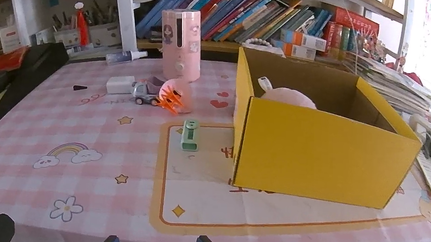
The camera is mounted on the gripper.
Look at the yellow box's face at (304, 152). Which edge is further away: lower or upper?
the lower edge
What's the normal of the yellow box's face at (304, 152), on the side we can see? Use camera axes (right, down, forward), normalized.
[-0.08, 0.51, -0.86]
